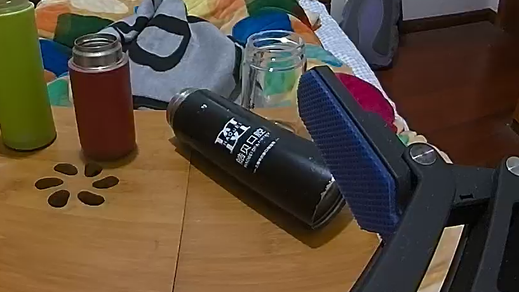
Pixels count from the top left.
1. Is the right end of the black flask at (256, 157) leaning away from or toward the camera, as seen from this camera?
Toward.
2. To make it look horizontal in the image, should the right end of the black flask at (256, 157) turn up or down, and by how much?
Turn it 32° up.
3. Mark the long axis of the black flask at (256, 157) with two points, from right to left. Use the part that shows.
(342, 208) and (171, 100)
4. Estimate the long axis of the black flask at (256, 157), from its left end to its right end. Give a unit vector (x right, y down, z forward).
[0.71, 0.45, -0.54]
